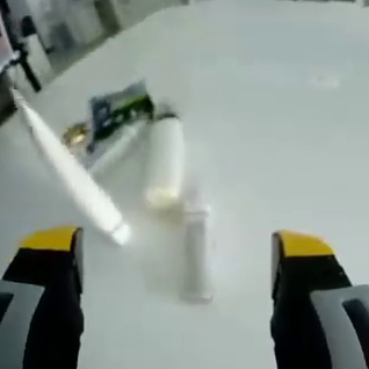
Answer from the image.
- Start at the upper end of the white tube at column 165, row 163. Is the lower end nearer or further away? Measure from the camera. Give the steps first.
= Ends: lower column 164, row 209; upper column 166, row 116
Axis, upper to lower (right, down, forward): x=0.04, y=0.81, z=-0.59
Result: nearer
